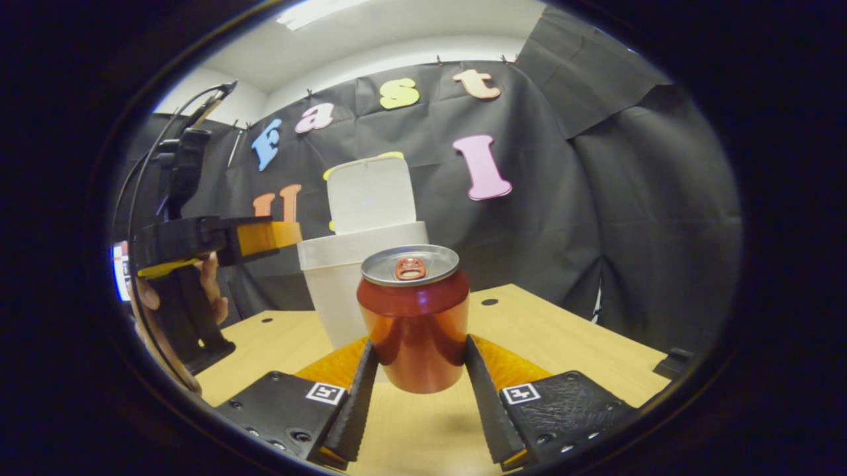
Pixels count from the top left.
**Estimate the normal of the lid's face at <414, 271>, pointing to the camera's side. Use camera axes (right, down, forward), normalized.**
(-0.07, -0.94, -0.34)

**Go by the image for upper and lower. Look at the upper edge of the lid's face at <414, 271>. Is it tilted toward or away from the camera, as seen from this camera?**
away

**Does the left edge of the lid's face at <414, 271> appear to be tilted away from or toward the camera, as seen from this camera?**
away

